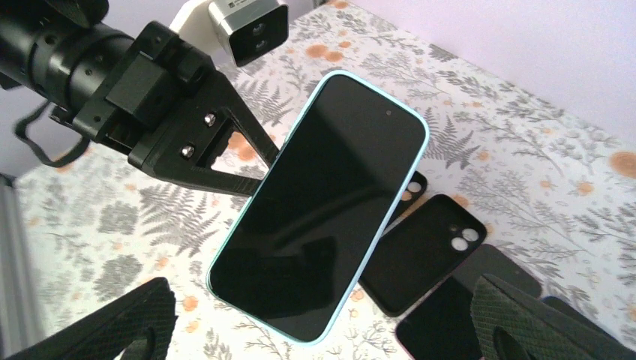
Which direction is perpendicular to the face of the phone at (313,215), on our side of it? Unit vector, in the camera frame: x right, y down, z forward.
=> [0.14, -0.15, -0.98]
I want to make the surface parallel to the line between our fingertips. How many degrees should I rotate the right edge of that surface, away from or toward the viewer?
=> Turn it 10 deg toward the viewer.
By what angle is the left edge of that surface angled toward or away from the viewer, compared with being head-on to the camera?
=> 7 deg toward the viewer.
